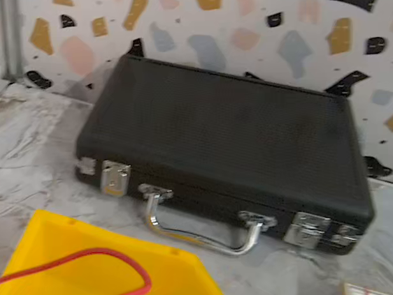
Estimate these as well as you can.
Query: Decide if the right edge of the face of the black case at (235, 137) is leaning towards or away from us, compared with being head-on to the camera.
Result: Away.
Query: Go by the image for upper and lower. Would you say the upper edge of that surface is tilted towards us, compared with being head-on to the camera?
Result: No.
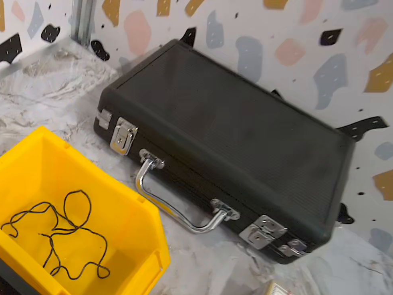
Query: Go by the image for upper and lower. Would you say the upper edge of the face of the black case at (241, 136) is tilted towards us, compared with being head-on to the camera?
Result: No.
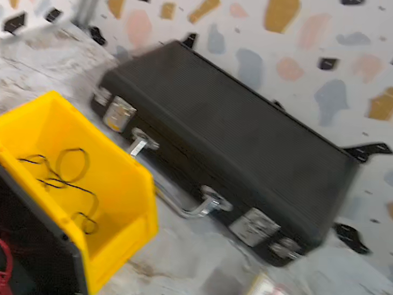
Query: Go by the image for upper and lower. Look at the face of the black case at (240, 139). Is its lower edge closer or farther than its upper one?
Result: Closer.
